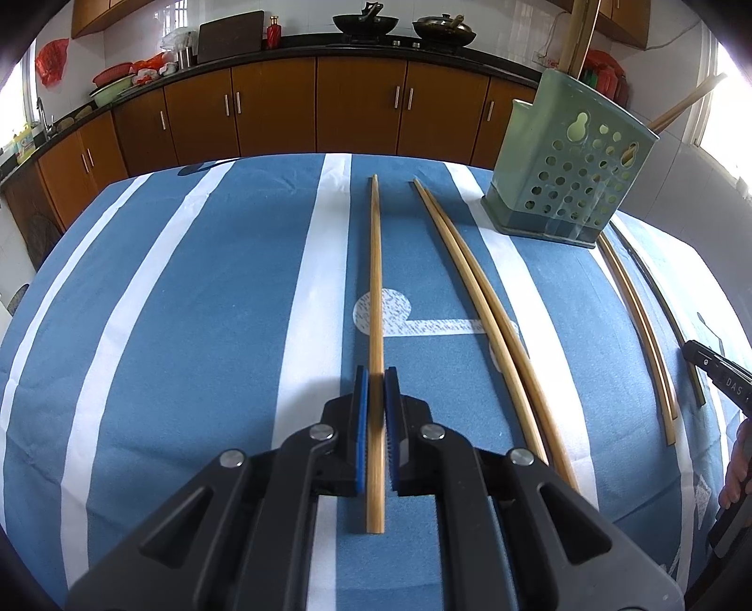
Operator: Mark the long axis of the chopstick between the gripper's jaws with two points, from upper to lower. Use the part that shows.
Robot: x=375, y=174 and x=376, y=533
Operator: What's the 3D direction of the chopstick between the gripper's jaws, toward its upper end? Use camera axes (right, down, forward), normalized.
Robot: (0.00, -0.77, 0.64)
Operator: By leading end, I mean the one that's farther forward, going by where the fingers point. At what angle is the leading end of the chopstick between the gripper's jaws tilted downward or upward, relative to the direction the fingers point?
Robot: upward by 35°
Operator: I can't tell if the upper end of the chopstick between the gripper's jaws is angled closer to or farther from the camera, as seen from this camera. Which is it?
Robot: farther from the camera
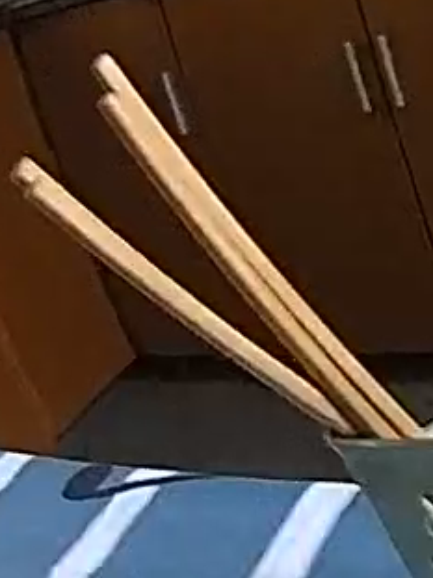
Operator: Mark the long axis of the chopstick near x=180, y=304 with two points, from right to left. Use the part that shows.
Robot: x=356, y=431 and x=14, y=166
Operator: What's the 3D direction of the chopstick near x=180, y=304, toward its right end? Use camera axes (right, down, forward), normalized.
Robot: (0.75, 0.55, 0.38)
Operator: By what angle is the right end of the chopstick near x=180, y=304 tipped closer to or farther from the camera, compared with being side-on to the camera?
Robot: farther from the camera by 22°
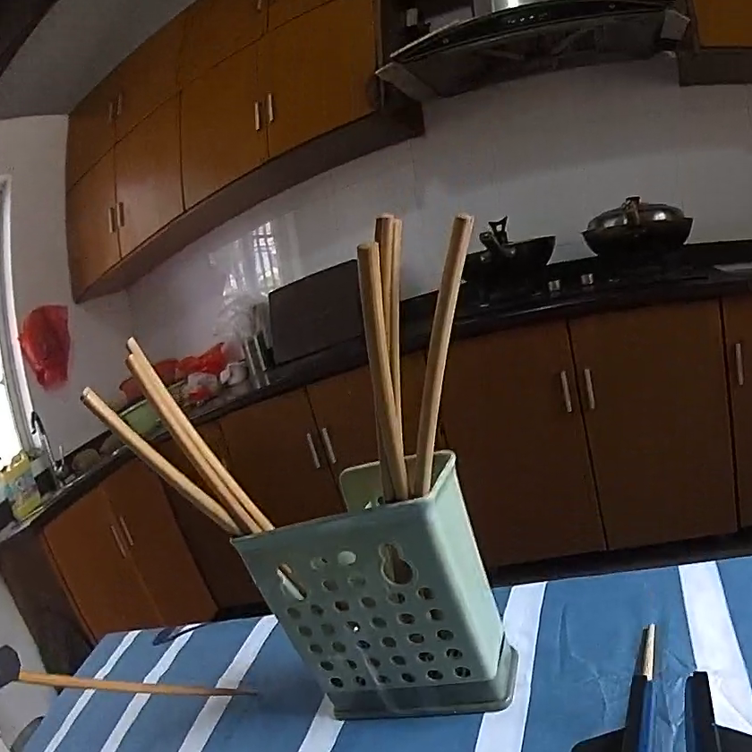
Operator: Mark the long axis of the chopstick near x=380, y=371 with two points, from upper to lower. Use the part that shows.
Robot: x=370, y=241 and x=400, y=500
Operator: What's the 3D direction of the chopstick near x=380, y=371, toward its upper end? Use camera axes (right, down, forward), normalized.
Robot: (-0.14, -0.84, -0.53)
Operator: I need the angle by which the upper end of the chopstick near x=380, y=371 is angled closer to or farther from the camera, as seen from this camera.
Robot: closer to the camera by 33°
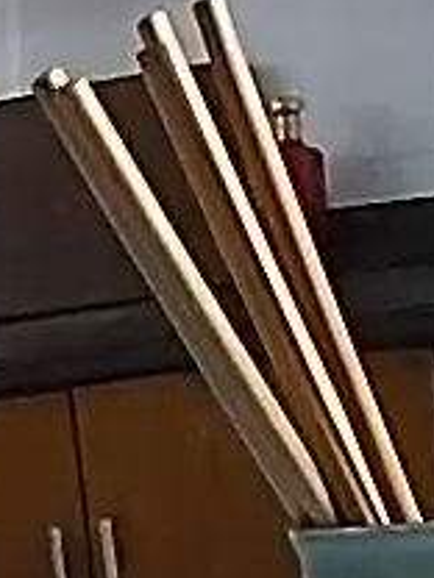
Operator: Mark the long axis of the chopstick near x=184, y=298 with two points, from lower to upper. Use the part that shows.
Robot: x=324, y=526 and x=50, y=68
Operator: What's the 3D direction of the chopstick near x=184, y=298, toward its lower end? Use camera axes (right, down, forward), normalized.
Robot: (0.50, 0.82, 0.28)
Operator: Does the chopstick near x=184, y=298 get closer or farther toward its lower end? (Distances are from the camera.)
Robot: farther
